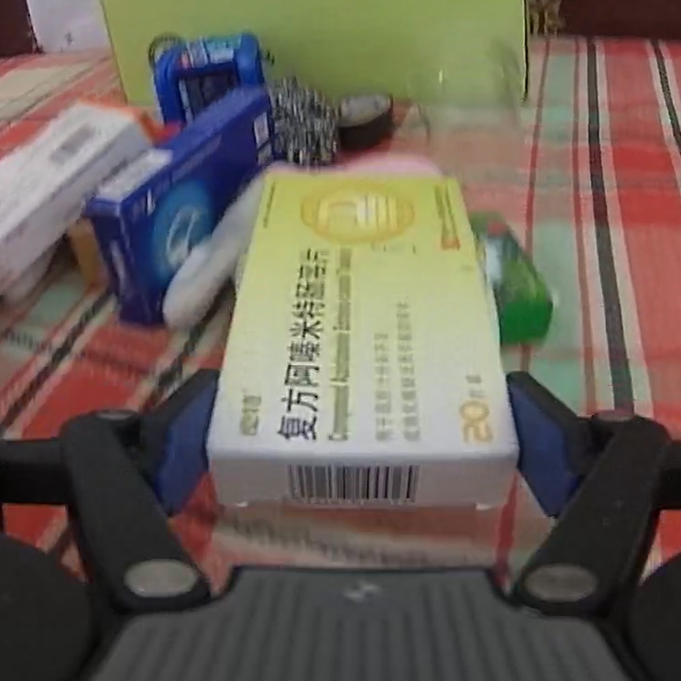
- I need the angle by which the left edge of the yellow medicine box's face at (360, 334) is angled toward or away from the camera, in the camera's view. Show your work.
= Normal (right, down, forward): [-0.02, -0.67, -0.74]
Result: 0 degrees
